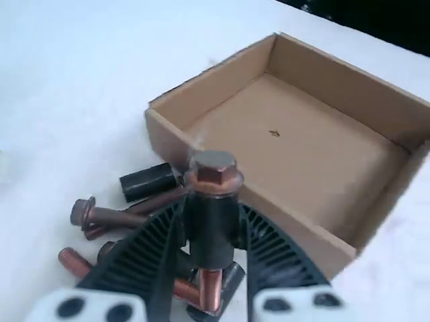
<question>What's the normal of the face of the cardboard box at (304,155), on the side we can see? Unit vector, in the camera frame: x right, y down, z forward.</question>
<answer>(0.05, -0.62, -0.78)</answer>
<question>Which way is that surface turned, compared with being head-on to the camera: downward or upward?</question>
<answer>up</answer>
